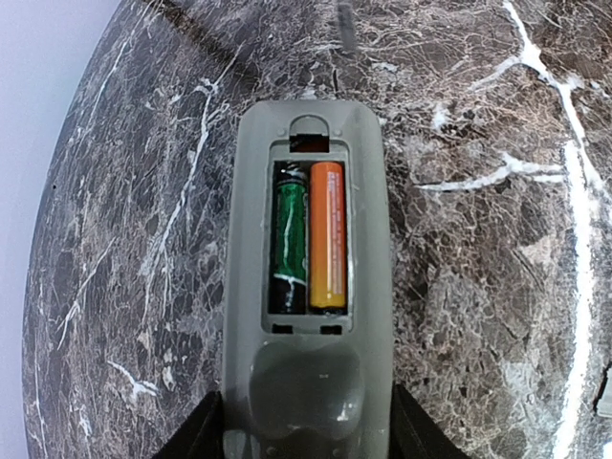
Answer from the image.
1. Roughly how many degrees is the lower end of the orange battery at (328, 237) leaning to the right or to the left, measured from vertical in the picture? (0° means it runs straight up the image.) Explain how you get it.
Ends: lower (327, 312); upper (327, 162)
Result: 0 deg.
